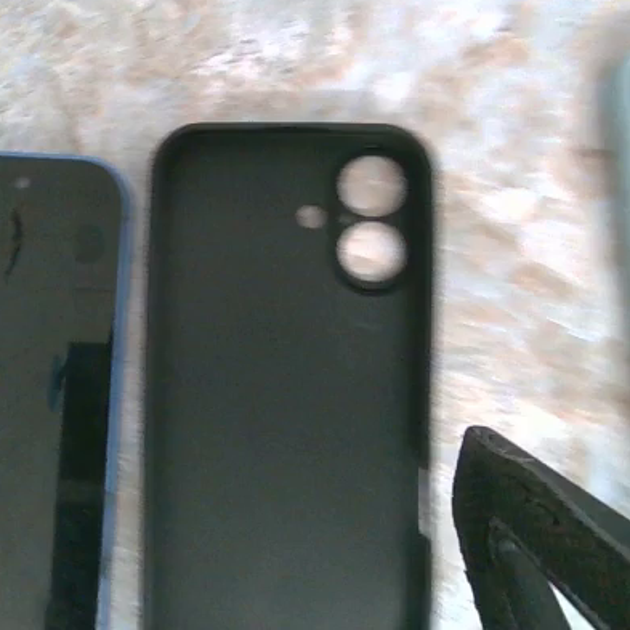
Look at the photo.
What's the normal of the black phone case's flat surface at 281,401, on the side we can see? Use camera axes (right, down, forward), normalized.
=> [0.16, 0.05, -0.99]
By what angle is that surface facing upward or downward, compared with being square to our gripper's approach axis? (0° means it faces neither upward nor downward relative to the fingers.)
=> Upward by 30°
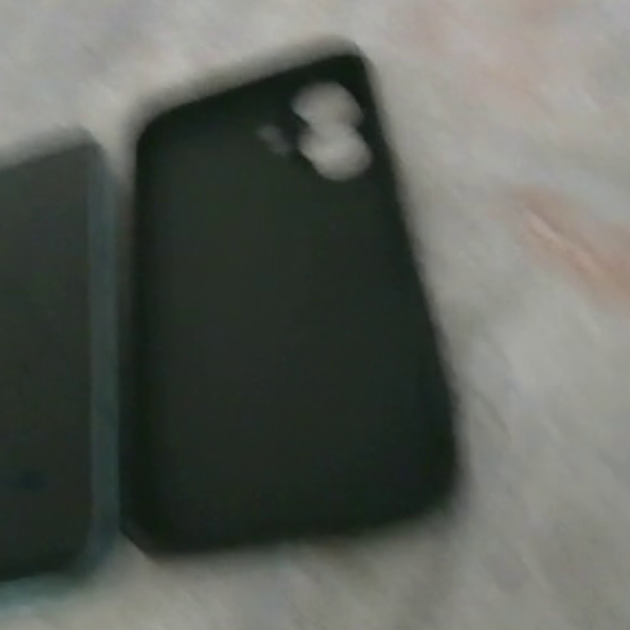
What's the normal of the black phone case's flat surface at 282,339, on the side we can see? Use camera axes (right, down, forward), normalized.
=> [-0.19, -0.59, -0.78]
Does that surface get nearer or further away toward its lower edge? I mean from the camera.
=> Nearer
